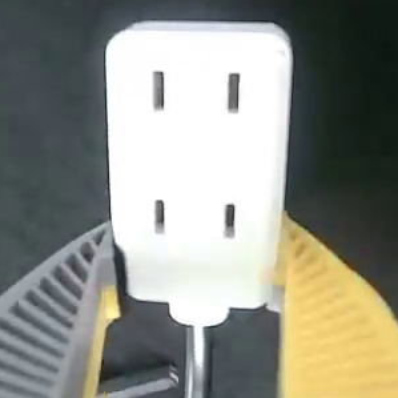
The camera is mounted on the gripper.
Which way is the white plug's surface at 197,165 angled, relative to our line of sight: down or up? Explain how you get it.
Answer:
Normal (right, down, forward): [-0.13, 0.36, -0.93]
Result: down
